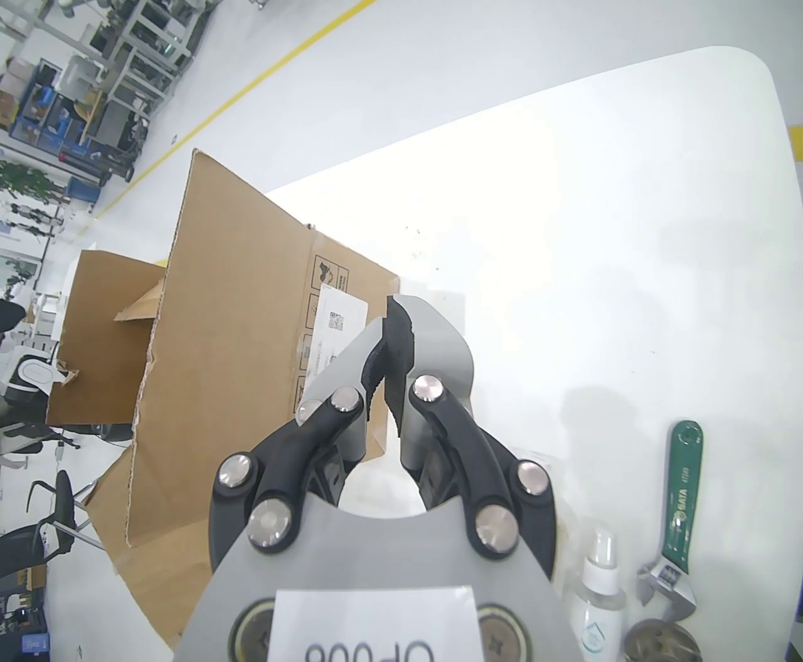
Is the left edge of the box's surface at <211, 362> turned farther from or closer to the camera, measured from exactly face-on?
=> Closer
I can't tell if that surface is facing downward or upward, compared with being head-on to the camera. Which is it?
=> Down
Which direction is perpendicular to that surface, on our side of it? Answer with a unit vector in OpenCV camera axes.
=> (0.91, 0.09, -0.40)
